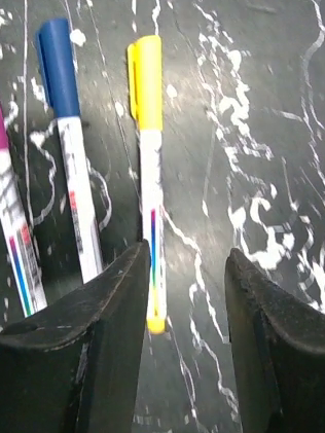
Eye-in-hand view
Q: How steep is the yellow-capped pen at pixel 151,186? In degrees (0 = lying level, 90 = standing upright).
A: 1°
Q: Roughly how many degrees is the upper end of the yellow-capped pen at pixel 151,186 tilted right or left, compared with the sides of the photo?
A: Left by 3°
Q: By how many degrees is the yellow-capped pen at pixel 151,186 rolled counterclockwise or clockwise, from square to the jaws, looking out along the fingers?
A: Counterclockwise by 3°
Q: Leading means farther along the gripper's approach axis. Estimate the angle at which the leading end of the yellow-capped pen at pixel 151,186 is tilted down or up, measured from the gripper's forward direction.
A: Up by 50°
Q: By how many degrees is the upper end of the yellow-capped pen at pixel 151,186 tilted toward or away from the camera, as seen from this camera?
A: Toward the camera by 8°
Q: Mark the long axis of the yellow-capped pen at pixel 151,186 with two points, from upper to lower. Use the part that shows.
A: 143,35 and 160,333
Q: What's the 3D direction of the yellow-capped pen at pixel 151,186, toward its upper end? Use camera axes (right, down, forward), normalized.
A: (-0.05, -0.98, -0.19)
